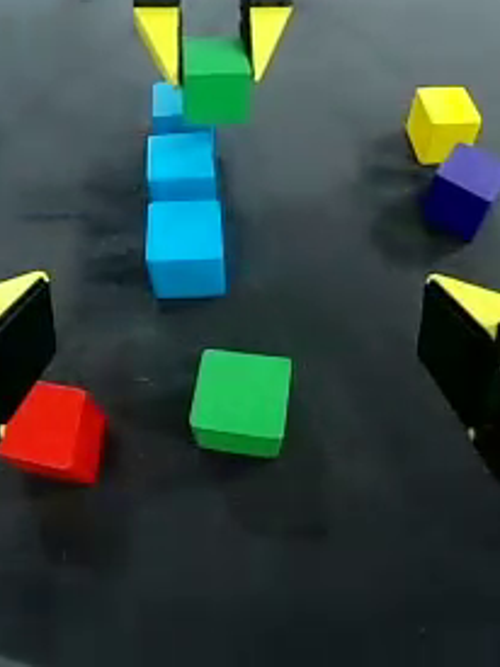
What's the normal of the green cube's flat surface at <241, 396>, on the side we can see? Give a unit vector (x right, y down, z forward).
x=0.02, y=-0.46, z=-0.89
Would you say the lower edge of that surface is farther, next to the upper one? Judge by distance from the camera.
no
